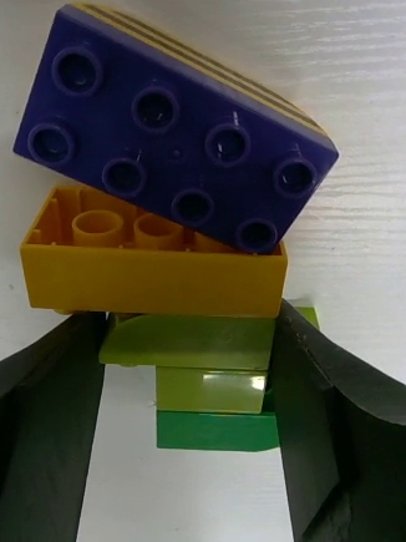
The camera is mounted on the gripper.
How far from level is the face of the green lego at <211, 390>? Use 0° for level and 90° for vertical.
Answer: 5 deg.
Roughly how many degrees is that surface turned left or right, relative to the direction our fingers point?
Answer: 4 deg left.
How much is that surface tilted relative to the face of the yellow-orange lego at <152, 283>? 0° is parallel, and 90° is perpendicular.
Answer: 5 deg.
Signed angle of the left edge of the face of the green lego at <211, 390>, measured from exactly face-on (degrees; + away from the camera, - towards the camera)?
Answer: 5
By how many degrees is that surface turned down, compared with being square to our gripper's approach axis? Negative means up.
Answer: -19
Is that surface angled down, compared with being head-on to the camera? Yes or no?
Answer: Yes.
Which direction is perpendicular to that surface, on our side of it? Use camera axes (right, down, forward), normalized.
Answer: (-0.07, 0.55, -0.83)
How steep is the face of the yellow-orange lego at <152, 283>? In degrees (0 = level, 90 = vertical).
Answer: 3 deg.
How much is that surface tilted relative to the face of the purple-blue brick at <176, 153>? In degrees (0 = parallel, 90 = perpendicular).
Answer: 2 deg.
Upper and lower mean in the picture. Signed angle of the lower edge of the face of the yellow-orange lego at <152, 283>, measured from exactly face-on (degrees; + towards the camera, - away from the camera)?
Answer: -36
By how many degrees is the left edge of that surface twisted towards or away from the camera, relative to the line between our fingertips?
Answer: 1 deg towards the camera.
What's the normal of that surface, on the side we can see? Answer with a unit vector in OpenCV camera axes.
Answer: (0.01, 0.57, -0.82)
